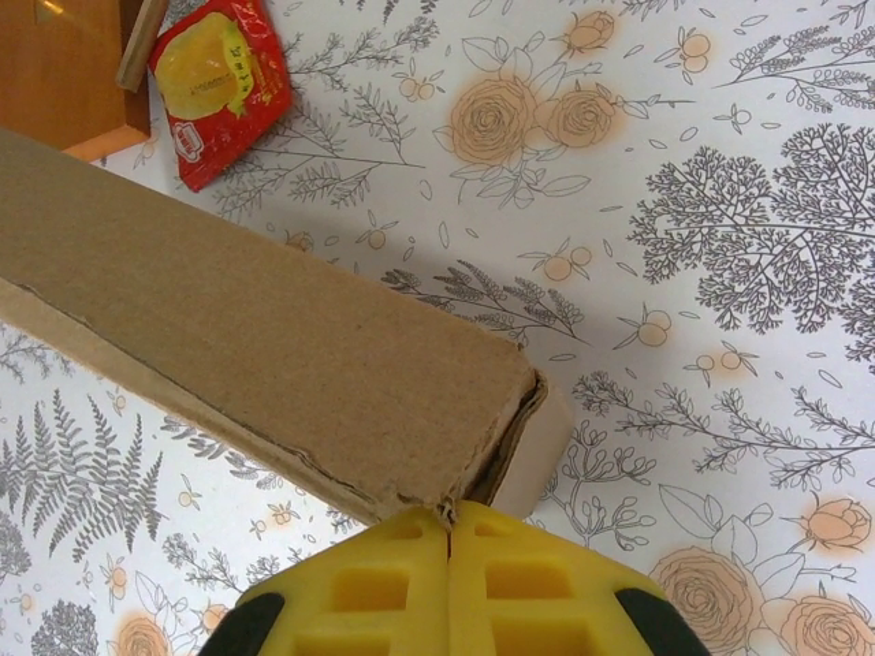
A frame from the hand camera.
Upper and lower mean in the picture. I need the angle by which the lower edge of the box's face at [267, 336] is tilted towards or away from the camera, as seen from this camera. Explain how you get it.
Normal (right, down, forward): x=-0.01, y=-0.65, z=-0.76
Result: 41 degrees towards
